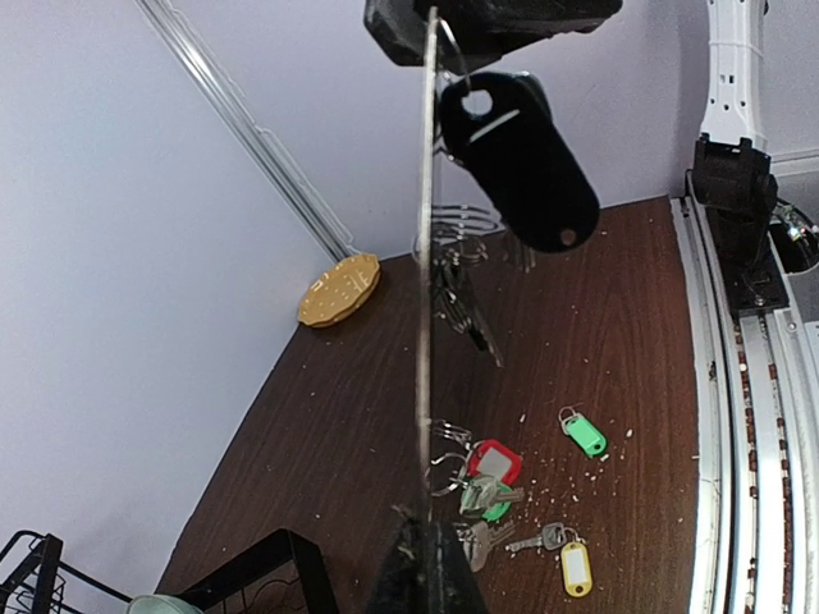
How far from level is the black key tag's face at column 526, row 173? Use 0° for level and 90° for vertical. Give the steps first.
Normal (right, down, forward): x=-0.17, y=0.57, z=-0.81
Up: x=-0.50, y=-0.68, z=-0.53
Result: 83°
